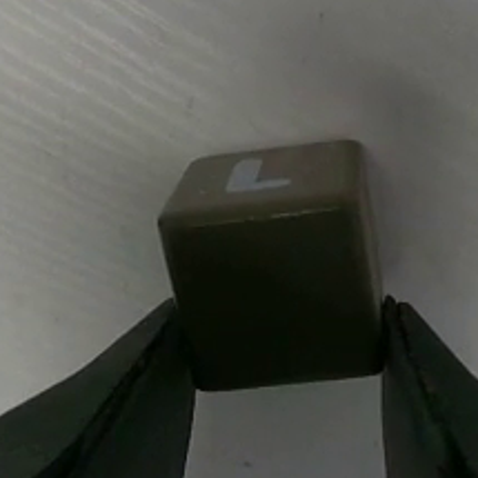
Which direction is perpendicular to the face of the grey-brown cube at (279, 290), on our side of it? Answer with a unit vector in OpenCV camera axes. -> x=-0.13, y=0.42, z=-0.90
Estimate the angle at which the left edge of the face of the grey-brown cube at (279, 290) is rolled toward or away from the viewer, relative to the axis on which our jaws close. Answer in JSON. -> {"direction": "away", "degrees": 2}
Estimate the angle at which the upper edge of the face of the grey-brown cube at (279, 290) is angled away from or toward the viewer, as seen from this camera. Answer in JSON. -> {"direction": "toward", "degrees": 28}
